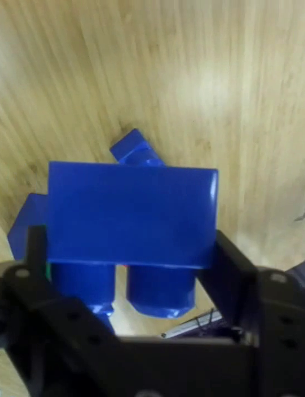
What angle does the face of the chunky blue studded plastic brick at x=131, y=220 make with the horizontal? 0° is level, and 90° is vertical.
50°.

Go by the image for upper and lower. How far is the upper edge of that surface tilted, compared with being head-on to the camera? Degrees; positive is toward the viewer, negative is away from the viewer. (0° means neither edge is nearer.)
3

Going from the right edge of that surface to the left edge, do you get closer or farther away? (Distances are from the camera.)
Closer.

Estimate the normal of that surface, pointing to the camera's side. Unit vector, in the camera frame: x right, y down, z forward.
x=0.26, y=0.00, z=-0.97

